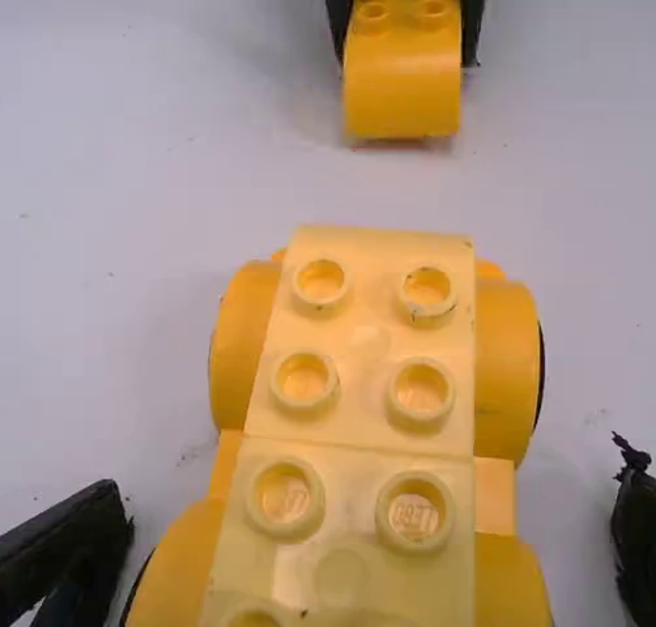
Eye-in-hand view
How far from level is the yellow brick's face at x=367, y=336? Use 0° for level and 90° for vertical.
2 degrees
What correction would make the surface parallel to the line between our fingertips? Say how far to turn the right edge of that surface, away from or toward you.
turn it 1 degree away from me
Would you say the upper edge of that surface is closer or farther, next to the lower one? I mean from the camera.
farther
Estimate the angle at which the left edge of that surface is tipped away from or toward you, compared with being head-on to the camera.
1 degree away from me
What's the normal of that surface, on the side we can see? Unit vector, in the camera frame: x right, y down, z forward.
[-0.09, -0.48, -0.87]
